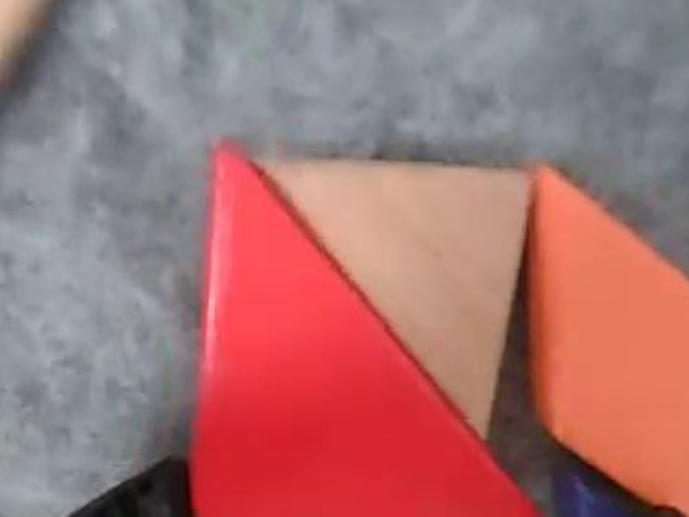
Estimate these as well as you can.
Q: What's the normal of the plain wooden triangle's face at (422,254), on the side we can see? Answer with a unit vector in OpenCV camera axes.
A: [0.10, 0.18, -0.98]
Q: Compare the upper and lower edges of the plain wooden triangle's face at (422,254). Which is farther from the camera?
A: the lower edge
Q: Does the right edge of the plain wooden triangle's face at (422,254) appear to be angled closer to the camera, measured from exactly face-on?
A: no
